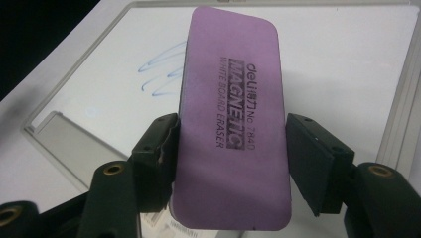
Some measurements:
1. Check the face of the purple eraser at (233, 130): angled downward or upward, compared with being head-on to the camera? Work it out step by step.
Normal (right, down, forward): [0.13, -0.33, -0.94]
Result: upward
